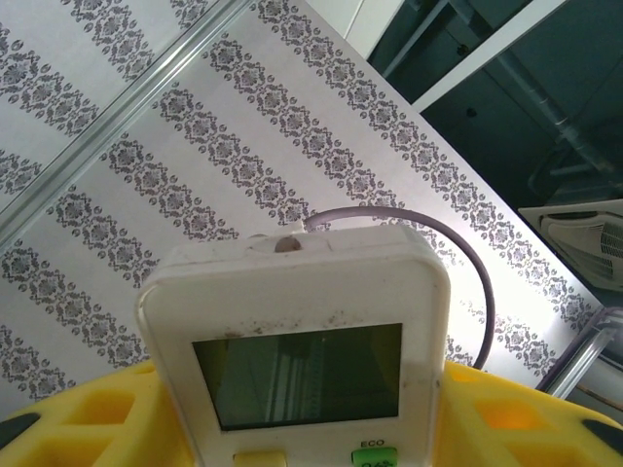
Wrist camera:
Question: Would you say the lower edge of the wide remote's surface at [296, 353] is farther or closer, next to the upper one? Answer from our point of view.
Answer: Farther.

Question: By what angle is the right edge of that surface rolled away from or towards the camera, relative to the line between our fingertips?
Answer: Away by 1°.

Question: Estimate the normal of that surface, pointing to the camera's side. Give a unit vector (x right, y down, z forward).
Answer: (0.03, 0.43, -0.90)

